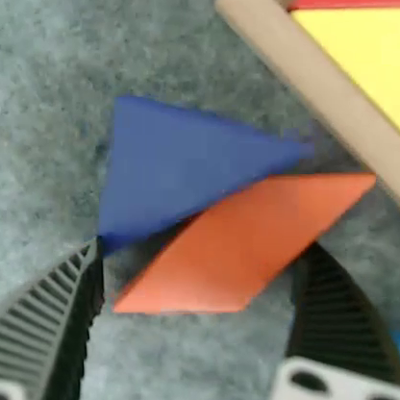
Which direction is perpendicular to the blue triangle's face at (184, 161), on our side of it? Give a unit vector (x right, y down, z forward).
(-0.36, 0.10, -0.93)
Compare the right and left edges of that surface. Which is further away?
The left edge.
